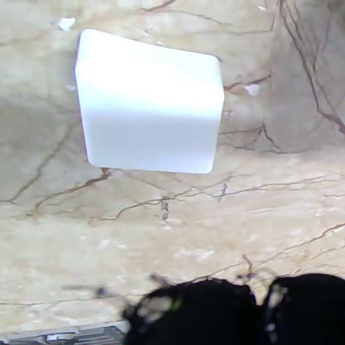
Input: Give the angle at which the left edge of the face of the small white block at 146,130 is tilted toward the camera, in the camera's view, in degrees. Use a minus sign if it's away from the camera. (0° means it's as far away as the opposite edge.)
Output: 0
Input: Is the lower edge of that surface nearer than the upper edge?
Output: No
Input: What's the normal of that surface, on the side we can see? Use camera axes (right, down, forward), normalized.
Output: [0.05, 0.71, -0.71]
